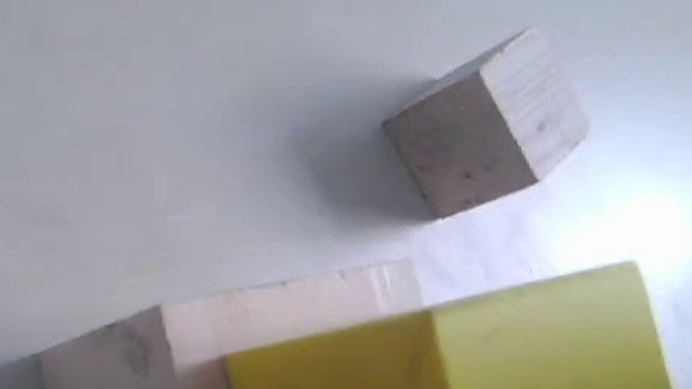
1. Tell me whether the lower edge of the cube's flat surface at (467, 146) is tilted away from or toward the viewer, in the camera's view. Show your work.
Normal (right, down, forward): x=-0.54, y=0.44, z=-0.72
Result: away from the viewer
